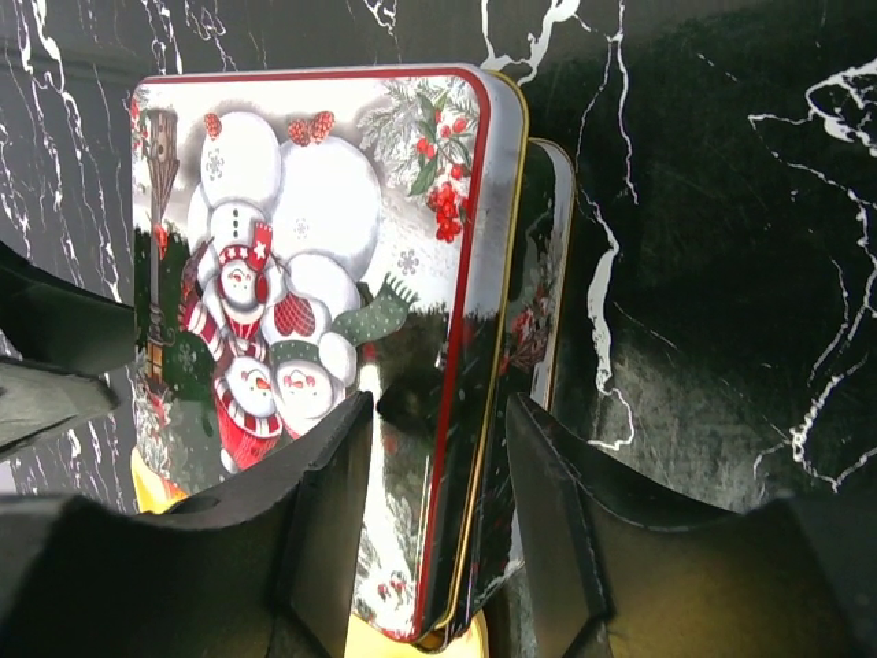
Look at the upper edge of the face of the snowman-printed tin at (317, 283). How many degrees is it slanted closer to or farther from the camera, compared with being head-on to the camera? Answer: 6 deg closer to the camera
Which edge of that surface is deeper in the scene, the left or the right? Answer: the left edge
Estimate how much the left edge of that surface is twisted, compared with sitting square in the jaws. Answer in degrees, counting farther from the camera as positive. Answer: 34
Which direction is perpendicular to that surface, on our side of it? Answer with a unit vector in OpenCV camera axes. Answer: (-0.57, 0.13, -0.81)
